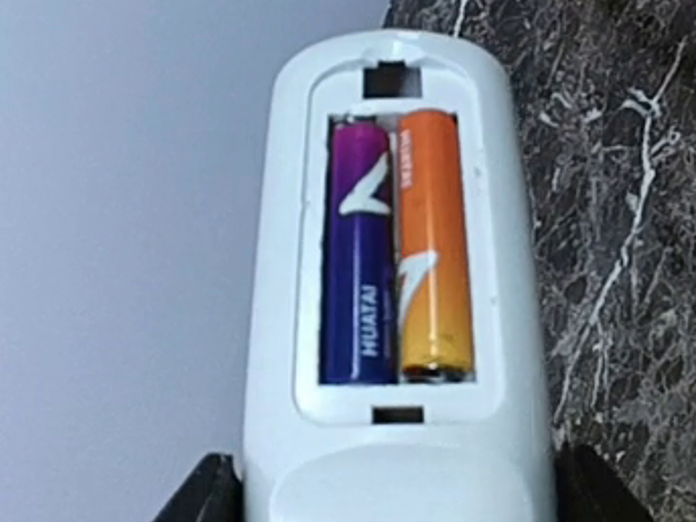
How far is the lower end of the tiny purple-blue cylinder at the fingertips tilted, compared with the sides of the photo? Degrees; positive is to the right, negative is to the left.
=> 1
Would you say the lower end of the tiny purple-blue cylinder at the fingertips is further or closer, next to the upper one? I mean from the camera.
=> Closer.
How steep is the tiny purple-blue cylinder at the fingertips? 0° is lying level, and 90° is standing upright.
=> 6 degrees.
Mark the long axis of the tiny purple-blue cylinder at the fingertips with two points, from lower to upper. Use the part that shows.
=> x=359, y=383 and x=356, y=122
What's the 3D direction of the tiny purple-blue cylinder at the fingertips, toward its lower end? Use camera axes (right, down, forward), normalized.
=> x=0.00, y=0.92, z=-0.39
